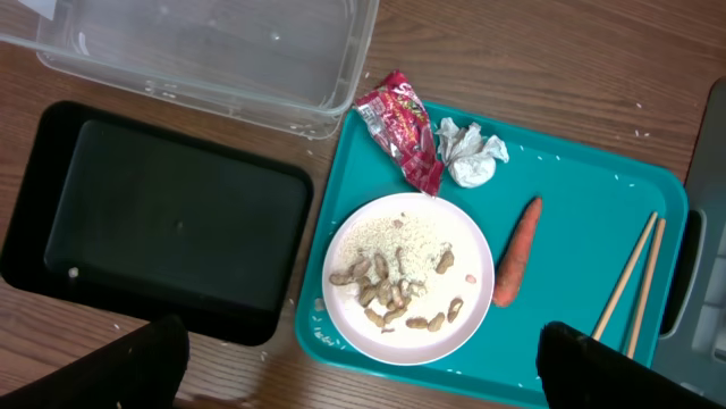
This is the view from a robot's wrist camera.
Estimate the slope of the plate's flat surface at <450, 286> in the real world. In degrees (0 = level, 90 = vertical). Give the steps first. Normal (right, down, forward): x=0.08, y=0.04, z=-1.00
Up: x=0.07, y=0.01, z=-1.00
Result: 2 deg.
